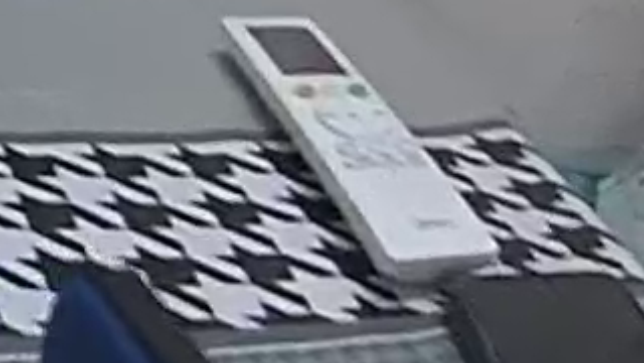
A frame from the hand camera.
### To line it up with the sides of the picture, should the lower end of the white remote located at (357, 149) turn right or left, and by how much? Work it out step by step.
Ends: lower (467, 294); upper (239, 7)
Result: Turn it left by 38°

